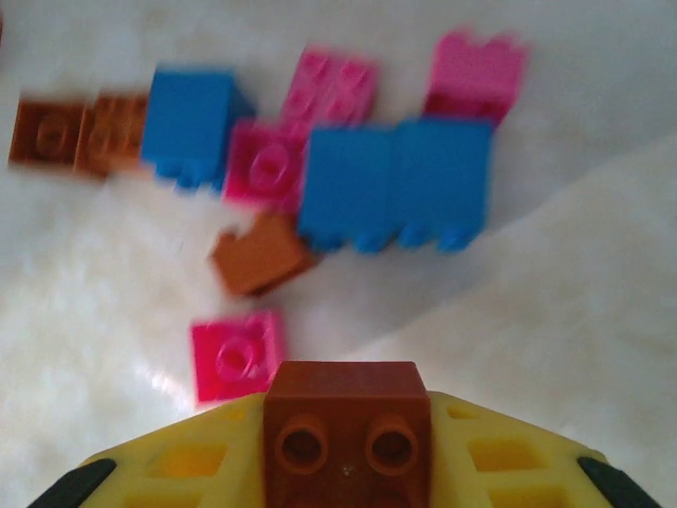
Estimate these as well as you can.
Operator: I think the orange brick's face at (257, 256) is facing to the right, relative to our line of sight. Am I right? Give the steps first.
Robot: Normal (right, down, forward): [-0.13, -0.10, -0.99]
Result: no
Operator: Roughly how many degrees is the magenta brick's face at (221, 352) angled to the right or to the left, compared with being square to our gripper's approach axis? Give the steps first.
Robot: Normal (right, down, forward): [-0.02, -0.04, -1.00]
Fingers: [0.00, -0.43, 0.91]
Result: left by 1°
